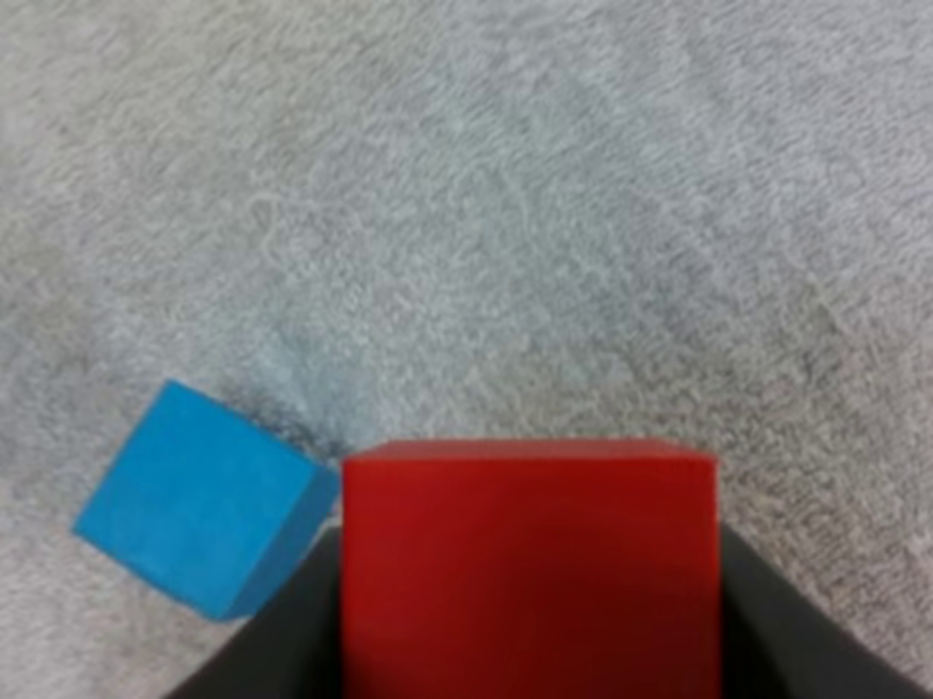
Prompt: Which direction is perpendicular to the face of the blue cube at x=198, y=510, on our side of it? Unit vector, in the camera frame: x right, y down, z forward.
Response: x=-0.02, y=-0.20, z=-0.98

